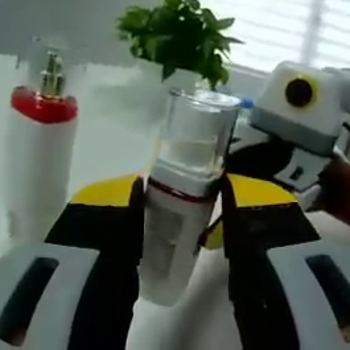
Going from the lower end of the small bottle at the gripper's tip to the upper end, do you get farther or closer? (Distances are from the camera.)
Closer
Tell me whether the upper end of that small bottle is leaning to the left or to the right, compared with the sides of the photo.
Right
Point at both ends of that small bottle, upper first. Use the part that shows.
(204, 90) and (156, 303)
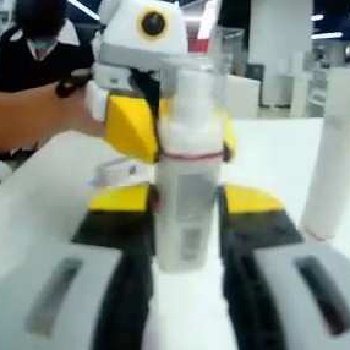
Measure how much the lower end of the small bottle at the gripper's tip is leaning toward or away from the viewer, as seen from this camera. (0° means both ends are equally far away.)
27 deg away
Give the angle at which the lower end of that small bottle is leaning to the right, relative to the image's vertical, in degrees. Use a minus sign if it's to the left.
-4
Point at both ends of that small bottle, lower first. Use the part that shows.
(179, 273) and (195, 57)
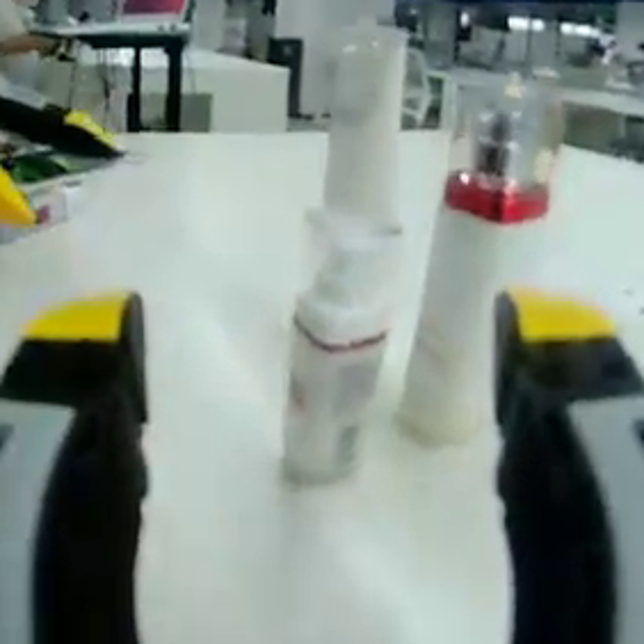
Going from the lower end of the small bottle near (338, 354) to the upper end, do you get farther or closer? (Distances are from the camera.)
Closer
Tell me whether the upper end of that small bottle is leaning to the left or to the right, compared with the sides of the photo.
Right
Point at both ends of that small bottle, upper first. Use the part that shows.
(366, 221) and (306, 484)
